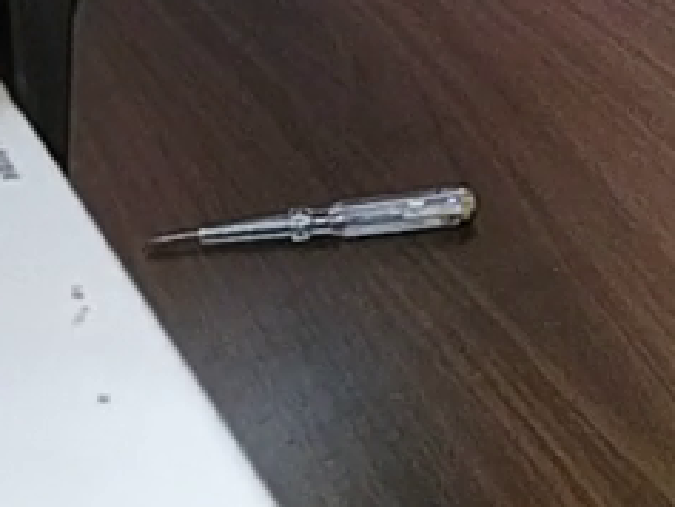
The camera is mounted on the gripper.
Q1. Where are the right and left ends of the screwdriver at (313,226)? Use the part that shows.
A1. (477,204) and (148,244)

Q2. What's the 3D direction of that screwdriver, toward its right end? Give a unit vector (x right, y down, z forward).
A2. x=0.99, y=-0.11, z=0.01

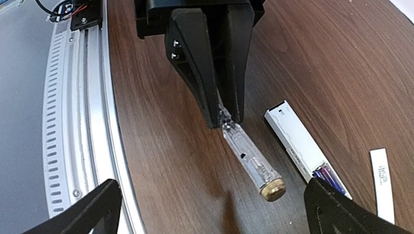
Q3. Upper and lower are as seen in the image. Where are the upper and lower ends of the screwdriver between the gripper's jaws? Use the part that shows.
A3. (216,107) and (278,198)

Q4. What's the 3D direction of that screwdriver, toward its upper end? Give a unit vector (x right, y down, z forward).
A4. x=-0.36, y=-0.62, z=0.70

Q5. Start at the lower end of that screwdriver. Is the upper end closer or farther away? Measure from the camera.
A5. farther away

